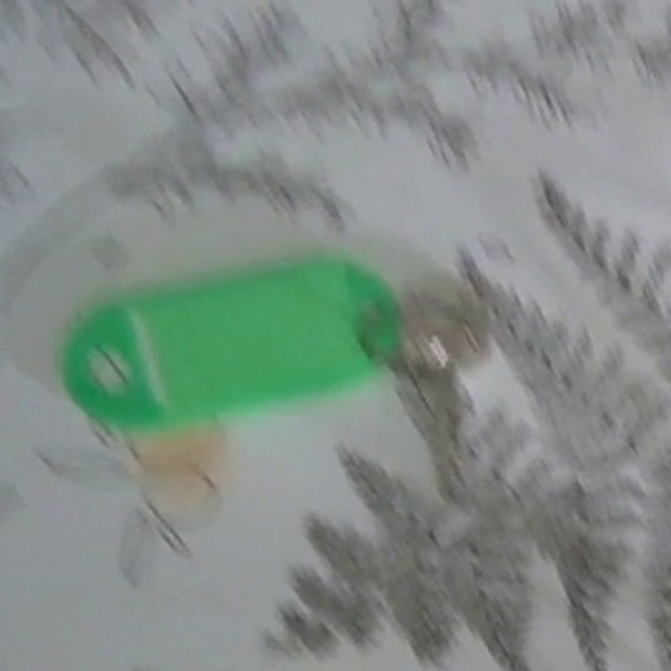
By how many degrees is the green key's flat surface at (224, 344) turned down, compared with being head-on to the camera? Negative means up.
-11
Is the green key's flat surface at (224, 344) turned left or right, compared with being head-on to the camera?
Left.
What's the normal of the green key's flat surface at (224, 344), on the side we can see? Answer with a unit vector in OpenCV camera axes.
(-0.21, -0.19, -0.96)
